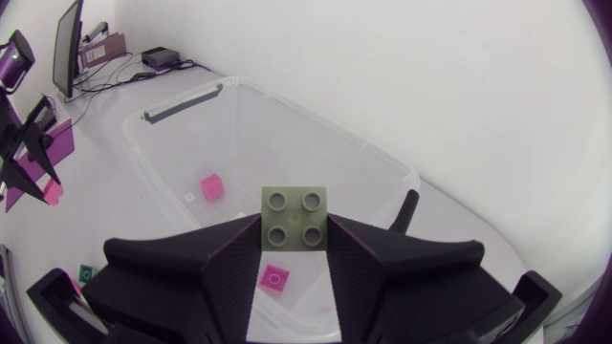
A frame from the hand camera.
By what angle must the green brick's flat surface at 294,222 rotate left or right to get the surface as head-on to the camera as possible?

Turn it left by 1 deg.

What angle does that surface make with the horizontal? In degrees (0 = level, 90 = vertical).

30 deg.

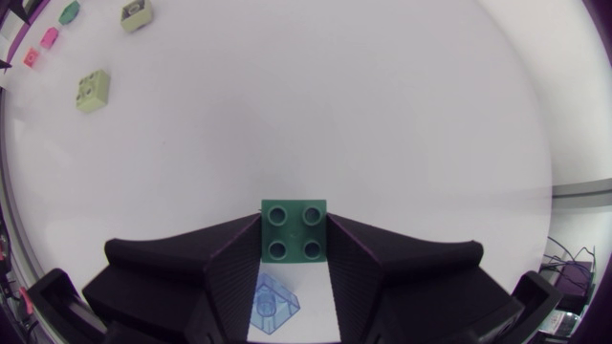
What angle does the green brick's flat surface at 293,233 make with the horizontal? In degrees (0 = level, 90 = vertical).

10 deg.

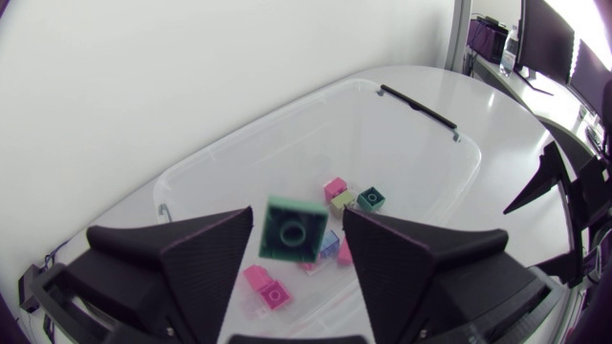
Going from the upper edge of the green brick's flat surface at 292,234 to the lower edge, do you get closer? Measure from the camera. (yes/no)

No.

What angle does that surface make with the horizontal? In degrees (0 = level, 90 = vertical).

48 deg.

